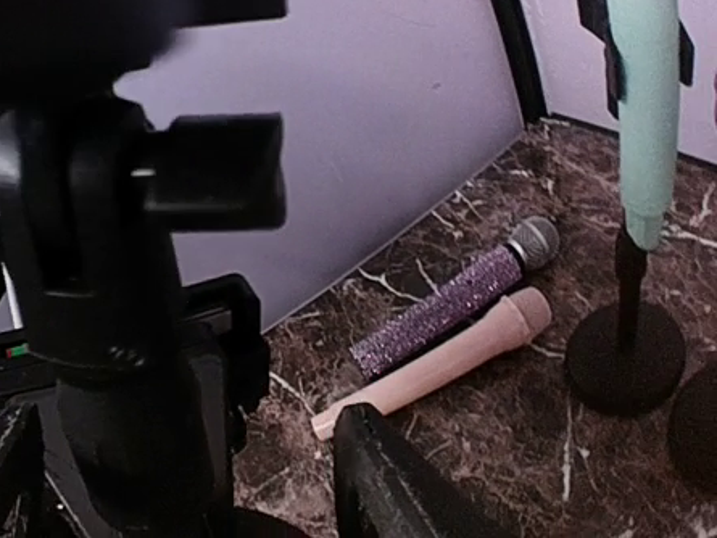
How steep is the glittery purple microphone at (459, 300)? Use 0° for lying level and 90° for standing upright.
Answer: 3°
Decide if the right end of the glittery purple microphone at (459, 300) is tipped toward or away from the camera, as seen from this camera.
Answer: away
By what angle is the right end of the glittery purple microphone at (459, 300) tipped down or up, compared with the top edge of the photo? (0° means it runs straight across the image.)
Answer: up by 36°
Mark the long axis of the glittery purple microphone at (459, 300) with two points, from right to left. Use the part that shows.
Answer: (555, 226) and (359, 367)
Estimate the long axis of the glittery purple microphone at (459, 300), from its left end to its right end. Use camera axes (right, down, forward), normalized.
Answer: (0.84, -0.53, 0.11)
